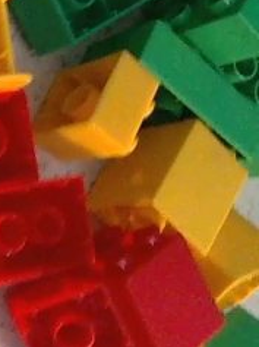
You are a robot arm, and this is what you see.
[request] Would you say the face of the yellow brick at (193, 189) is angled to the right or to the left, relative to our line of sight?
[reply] Right
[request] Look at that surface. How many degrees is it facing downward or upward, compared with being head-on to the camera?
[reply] Up by 5 degrees
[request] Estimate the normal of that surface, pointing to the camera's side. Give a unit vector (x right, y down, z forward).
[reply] (0.73, -0.08, -0.68)
